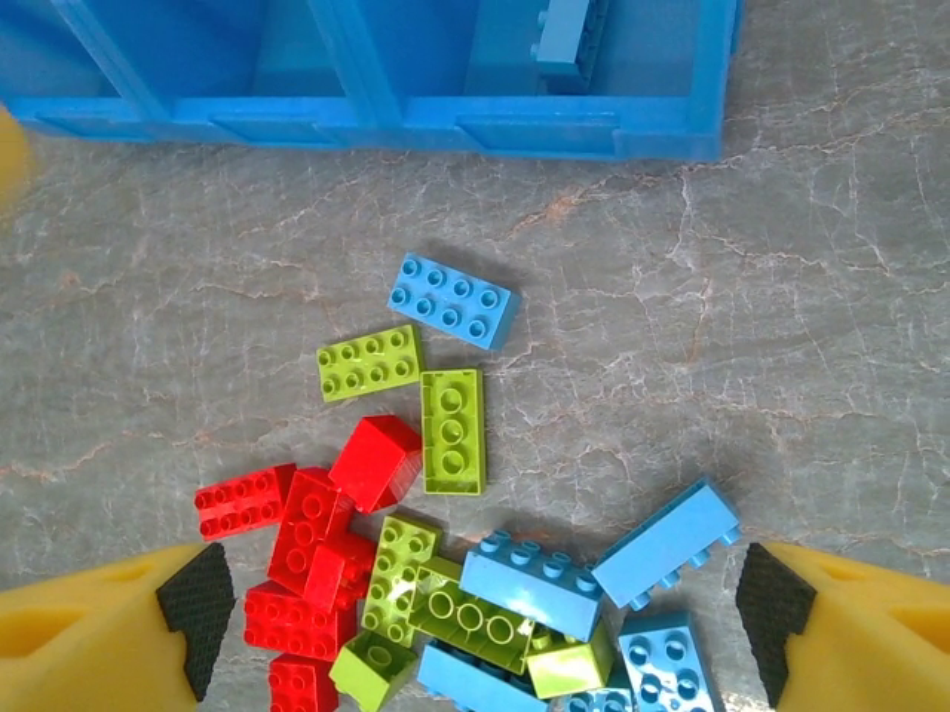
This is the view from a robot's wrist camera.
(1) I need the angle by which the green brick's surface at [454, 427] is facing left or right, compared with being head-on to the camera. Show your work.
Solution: Normal (right, down, forward): [-0.36, -0.08, -0.93]
Result: left by 23°
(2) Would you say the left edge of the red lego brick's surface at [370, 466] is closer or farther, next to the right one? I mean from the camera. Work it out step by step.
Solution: Normal (right, down, forward): [-0.36, -0.06, -0.93]
Result: farther
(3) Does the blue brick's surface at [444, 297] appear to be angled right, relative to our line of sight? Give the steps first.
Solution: Normal (right, down, forward): [-0.37, -0.08, -0.93]
Result: no
